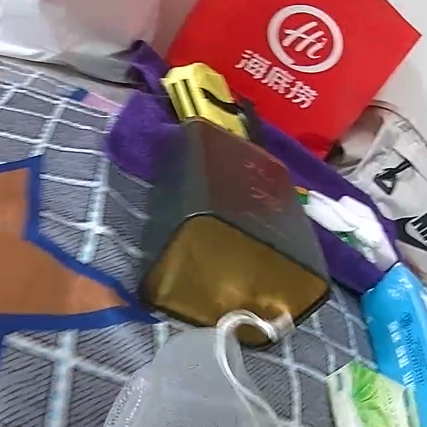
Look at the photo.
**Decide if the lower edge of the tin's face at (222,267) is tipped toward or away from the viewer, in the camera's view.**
away

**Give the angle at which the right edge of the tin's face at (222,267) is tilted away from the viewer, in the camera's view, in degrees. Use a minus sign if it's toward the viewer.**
2

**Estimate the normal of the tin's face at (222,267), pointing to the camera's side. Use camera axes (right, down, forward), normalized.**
[0.02, 0.55, -0.84]

